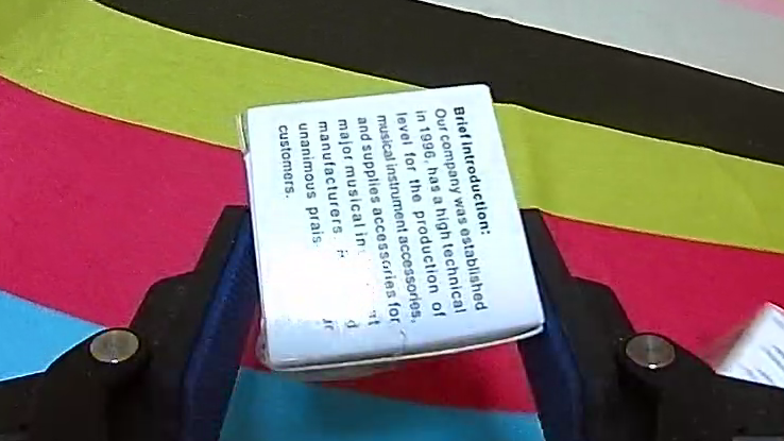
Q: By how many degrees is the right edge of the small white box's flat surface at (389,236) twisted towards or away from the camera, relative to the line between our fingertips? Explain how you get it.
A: Normal (right, down, forward): [0.11, -0.27, -0.96]
Line between the fingertips: [1.00, 0.00, 0.03]
Result: 4 deg away
